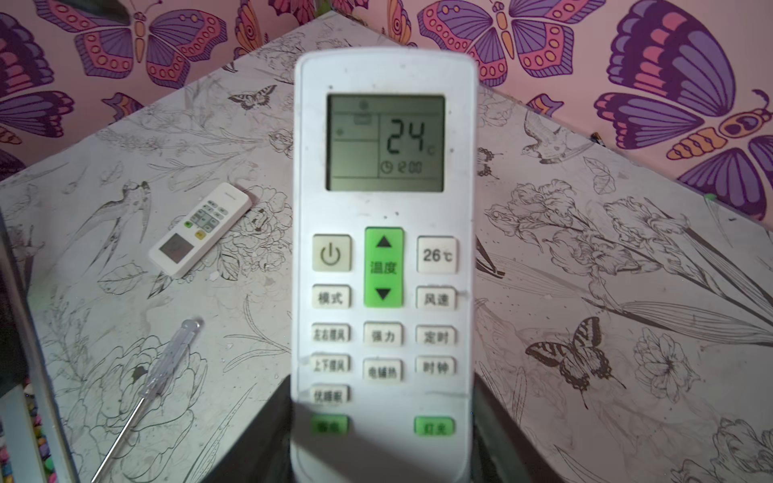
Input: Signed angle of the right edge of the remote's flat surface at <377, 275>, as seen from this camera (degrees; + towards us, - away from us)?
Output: 1
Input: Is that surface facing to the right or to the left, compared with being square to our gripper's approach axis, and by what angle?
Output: 2 degrees left.
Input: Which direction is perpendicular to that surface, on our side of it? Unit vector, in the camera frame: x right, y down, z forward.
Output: (0.01, 0.02, -1.00)
